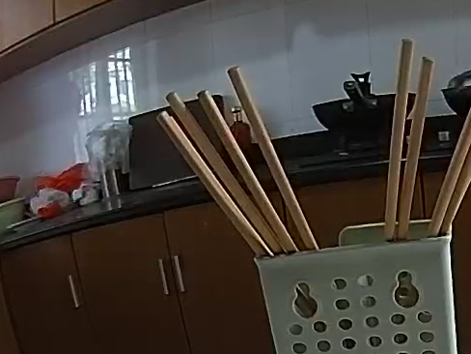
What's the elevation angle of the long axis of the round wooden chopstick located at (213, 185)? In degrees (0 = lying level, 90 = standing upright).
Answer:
62°
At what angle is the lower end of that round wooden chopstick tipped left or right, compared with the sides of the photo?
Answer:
36° right
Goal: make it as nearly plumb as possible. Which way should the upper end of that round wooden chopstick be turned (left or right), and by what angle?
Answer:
turn it 27° right
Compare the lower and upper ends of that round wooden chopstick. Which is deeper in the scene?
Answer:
lower
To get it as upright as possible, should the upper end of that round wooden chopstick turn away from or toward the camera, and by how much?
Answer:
turn it 8° away from the camera
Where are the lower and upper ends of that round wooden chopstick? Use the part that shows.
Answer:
(266, 258) and (161, 112)
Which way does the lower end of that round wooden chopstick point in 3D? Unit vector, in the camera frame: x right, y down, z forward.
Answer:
(0.58, 0.79, 0.17)
